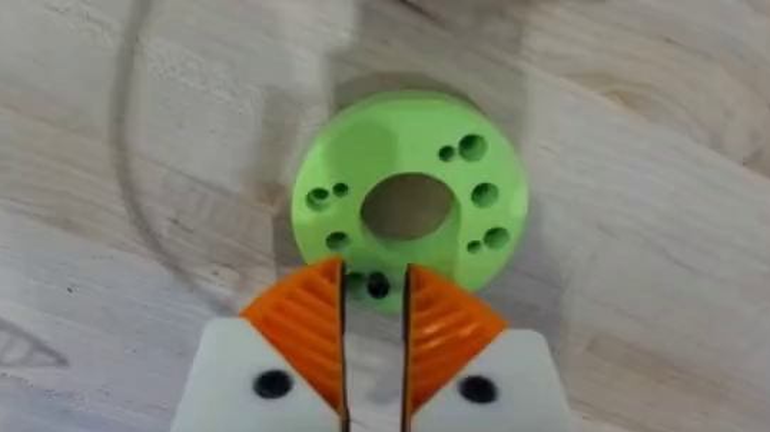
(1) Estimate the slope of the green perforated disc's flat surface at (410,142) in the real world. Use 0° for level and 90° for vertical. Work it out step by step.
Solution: Normal (right, down, forward): (0.05, 0.41, -0.91)
Up: (0.05, 0.40, -0.91)
Result: 0 deg
